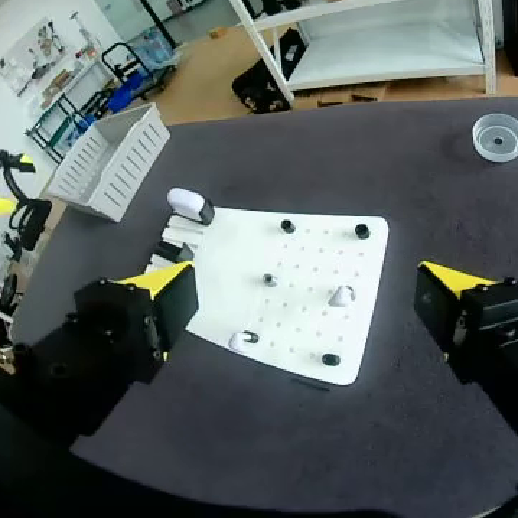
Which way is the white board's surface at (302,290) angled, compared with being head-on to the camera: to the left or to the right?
Left
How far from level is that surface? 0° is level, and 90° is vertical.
0°
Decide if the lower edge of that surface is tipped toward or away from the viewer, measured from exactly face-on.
Toward
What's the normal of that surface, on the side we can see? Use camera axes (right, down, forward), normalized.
(-0.49, -0.39, -0.78)
